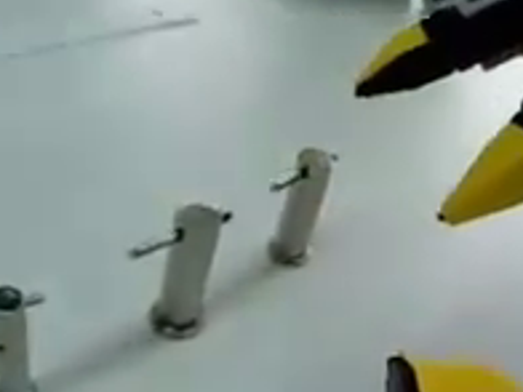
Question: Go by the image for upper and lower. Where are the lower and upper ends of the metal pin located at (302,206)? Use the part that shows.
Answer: (283,264) and (318,149)

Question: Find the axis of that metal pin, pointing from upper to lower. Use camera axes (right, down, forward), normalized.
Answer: (-0.21, 0.82, 0.53)

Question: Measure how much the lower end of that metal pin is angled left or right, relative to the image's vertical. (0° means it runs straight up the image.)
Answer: 17° left

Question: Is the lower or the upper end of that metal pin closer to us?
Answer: upper

